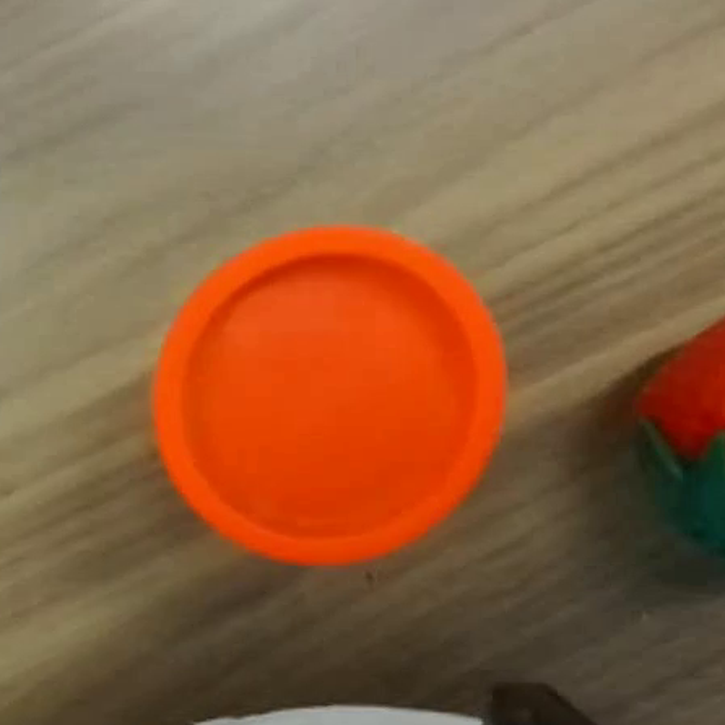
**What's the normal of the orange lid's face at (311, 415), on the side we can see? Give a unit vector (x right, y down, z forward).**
x=0.20, y=-0.02, z=-0.98

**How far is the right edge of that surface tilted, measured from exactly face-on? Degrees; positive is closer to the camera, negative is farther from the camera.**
-9

